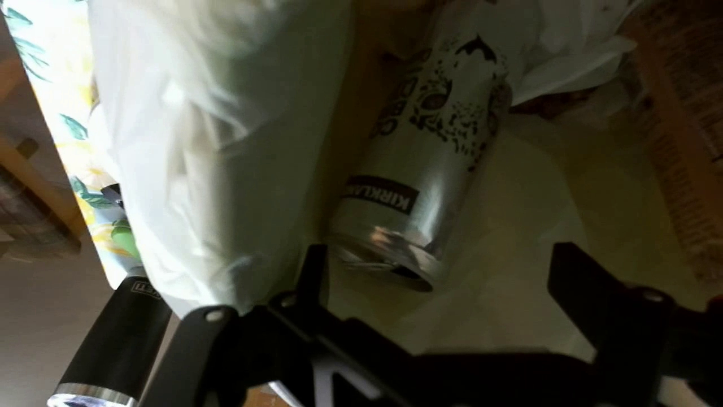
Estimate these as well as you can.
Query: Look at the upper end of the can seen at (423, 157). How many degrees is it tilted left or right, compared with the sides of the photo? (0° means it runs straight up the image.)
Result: right by 25°
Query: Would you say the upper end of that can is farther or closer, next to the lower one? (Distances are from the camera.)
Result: farther
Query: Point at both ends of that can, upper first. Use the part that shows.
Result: (486, 24) and (366, 277)
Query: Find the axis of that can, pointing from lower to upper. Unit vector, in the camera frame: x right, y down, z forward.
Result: [0.43, -0.87, 0.24]
